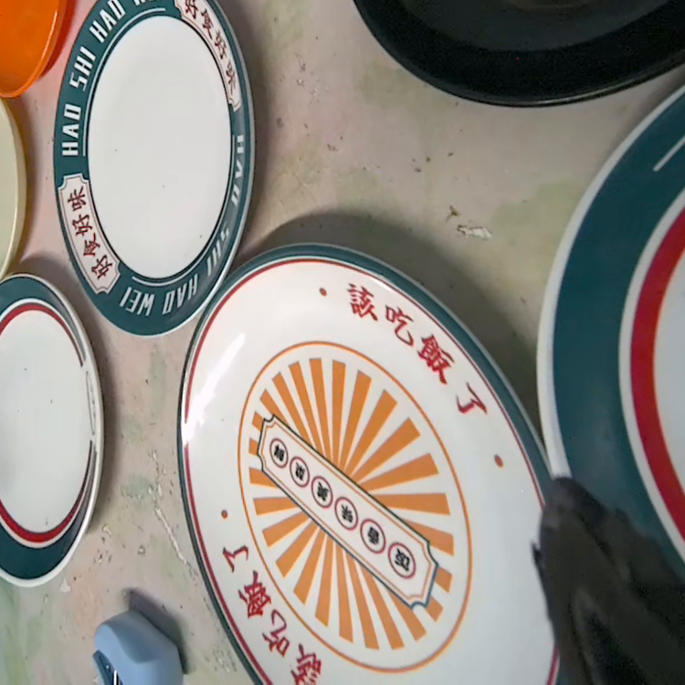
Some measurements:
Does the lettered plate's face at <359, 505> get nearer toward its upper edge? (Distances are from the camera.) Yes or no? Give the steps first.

Normal (right, down, forward): [-0.61, 0.18, -0.77]
Result: yes

